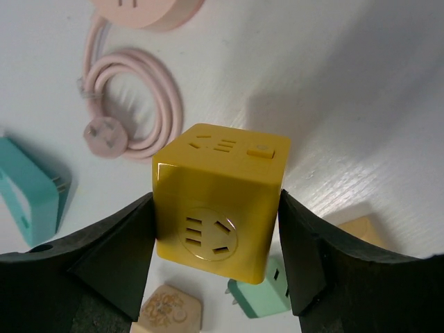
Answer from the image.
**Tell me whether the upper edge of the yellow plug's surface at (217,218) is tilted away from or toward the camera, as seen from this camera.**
Toward.

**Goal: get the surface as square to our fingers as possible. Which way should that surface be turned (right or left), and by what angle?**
Turn it right by 17°.

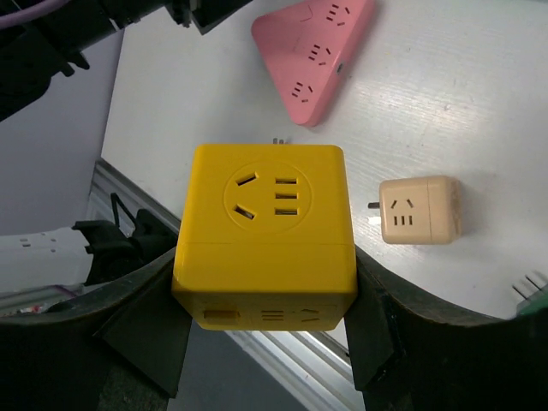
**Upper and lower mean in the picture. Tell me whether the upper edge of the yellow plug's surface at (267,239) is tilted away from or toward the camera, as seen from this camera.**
Away.

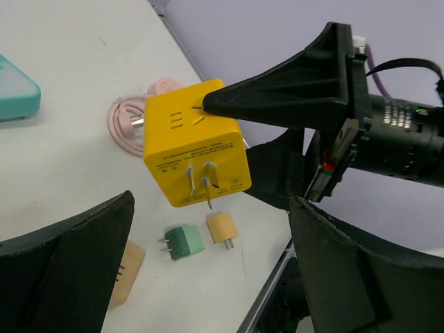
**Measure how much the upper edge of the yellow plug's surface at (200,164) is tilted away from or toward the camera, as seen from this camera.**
Toward by 45°.

